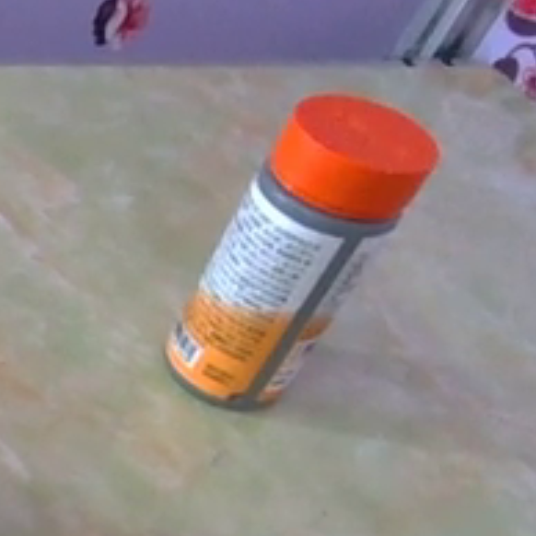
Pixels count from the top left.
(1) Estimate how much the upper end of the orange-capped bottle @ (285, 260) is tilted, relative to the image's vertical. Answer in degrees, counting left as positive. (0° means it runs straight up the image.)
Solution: -30
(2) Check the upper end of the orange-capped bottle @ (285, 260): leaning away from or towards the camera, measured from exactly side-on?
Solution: Towards the camera.
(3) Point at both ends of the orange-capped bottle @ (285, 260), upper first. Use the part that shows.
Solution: (377, 102) and (205, 399)
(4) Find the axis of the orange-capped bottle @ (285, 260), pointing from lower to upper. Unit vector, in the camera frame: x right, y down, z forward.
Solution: [0.39, -0.80, -0.46]
